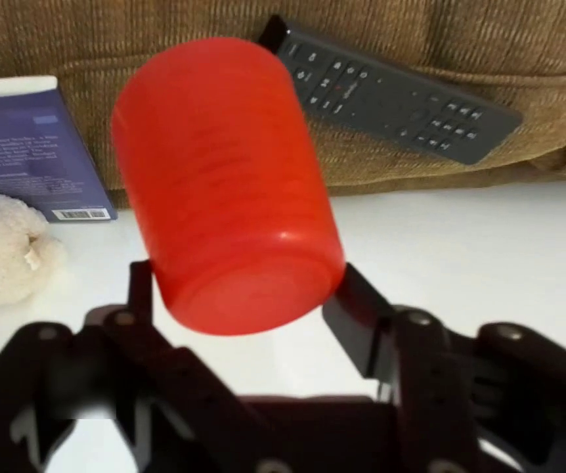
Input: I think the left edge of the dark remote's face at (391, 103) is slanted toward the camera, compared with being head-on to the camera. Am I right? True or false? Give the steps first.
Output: Normal (right, down, forward): [0.12, 0.77, -0.63]
Result: True
